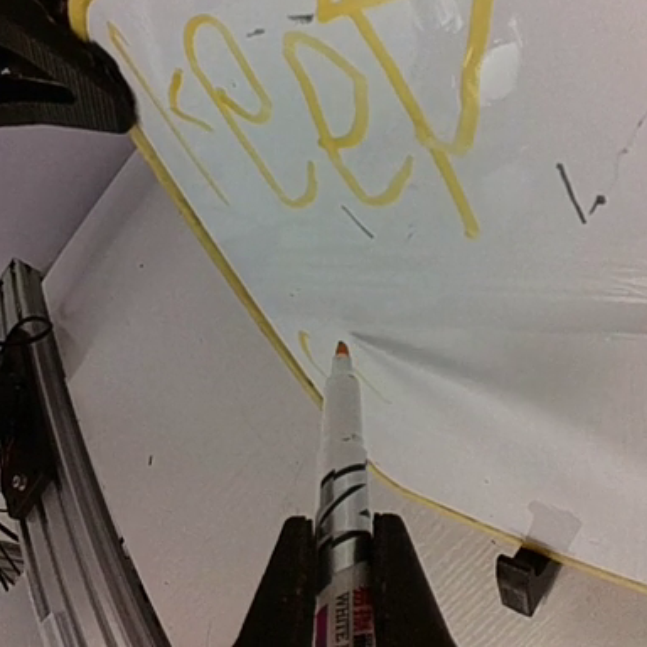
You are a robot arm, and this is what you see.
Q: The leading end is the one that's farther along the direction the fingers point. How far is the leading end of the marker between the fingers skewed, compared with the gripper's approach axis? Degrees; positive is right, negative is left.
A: -1
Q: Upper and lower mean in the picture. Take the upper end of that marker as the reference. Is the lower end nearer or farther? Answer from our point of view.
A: Nearer.
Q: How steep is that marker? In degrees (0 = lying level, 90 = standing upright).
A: 26 degrees.
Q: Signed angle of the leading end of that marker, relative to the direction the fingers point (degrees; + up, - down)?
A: -3
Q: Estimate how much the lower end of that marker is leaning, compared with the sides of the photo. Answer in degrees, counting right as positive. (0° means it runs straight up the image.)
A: 1
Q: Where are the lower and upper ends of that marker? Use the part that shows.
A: (x=347, y=646) and (x=343, y=342)
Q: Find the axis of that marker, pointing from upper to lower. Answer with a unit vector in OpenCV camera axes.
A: [-0.02, 0.52, -0.85]
